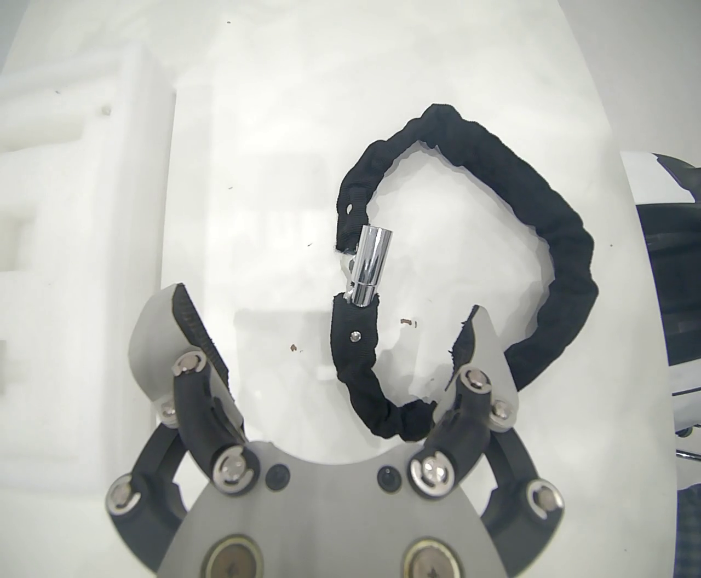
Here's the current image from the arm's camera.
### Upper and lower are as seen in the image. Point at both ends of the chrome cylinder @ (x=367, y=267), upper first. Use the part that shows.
(x=377, y=227) and (x=357, y=305)

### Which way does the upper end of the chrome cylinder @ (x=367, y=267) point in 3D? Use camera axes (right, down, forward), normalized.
x=0.24, y=-0.95, z=-0.19

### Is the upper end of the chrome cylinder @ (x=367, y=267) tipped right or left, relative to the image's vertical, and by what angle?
right by 15 degrees

